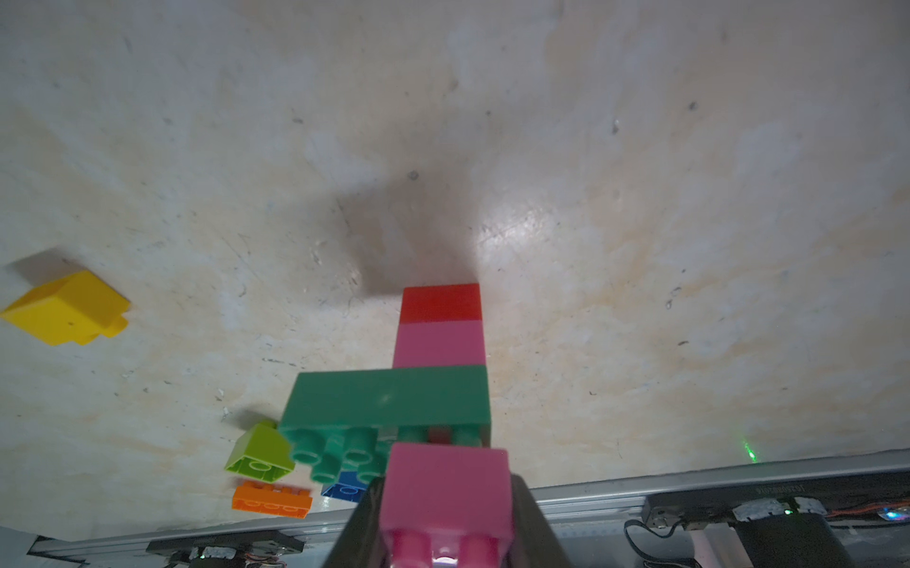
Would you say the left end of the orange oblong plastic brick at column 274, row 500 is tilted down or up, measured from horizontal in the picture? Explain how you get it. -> Ends: left column 234, row 494; right column 311, row 506
Result: up
